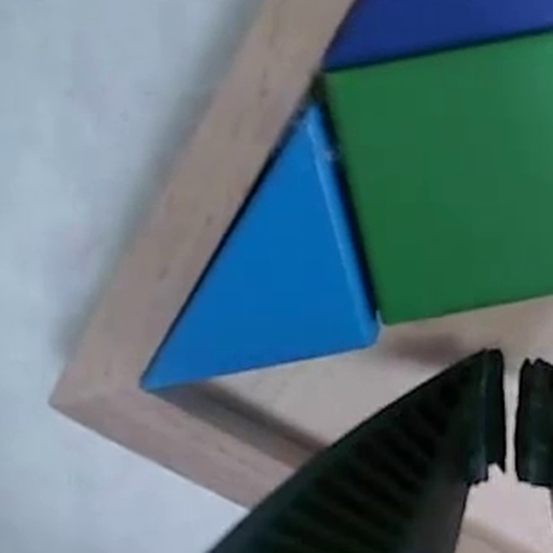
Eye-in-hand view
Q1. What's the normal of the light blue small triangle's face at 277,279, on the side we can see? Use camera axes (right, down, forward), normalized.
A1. [-0.28, 0.25, -0.93]

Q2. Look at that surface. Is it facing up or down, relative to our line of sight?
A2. Down.

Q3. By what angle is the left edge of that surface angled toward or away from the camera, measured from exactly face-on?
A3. 17° away from the camera.

